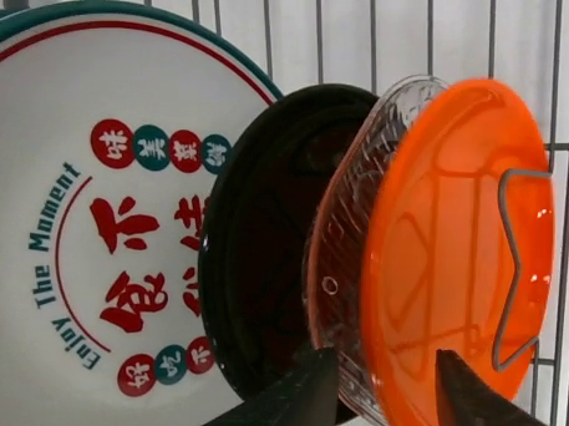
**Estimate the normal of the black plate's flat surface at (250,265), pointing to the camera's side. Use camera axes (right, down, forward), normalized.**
x=0.71, y=0.02, z=-0.70

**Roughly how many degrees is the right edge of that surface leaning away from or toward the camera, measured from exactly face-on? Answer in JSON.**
{"direction": "away", "degrees": 42}

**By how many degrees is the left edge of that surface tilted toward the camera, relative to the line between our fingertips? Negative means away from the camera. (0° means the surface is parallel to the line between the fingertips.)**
59

